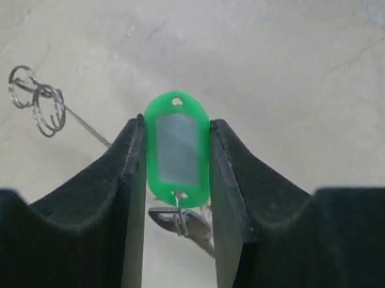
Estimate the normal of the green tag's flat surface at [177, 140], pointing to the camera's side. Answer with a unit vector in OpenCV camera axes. (-0.04, 0.30, -0.95)
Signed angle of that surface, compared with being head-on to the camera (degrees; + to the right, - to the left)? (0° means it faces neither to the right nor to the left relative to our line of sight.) -4
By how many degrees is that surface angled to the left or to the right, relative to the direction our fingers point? 4° left
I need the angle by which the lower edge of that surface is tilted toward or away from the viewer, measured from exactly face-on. 17° away
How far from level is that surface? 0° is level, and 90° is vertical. 22°
